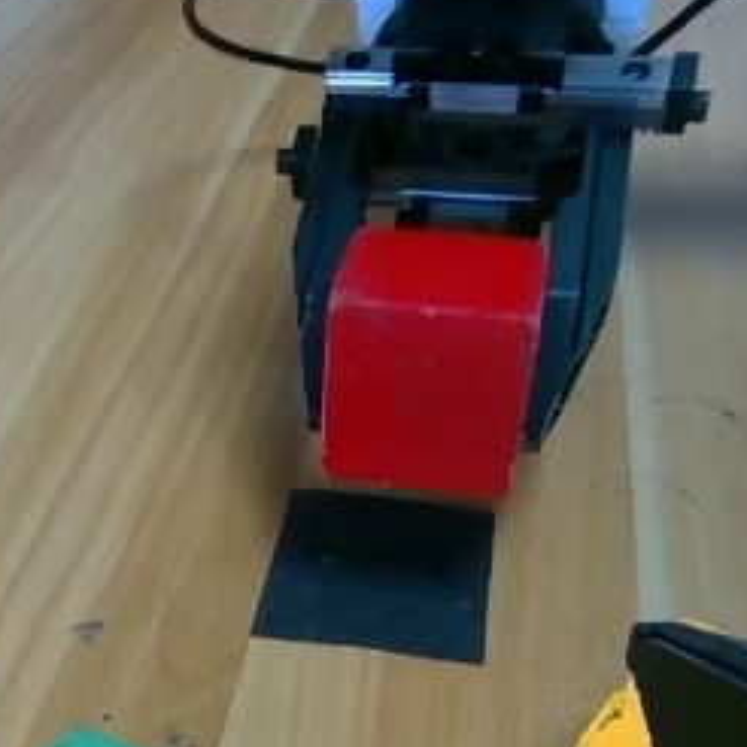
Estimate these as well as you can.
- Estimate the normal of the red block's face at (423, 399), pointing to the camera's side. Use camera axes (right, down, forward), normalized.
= x=-0.15, y=0.40, z=-0.90
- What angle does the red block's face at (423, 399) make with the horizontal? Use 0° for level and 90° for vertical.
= 84 degrees
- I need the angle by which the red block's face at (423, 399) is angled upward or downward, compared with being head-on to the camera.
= downward by 25 degrees
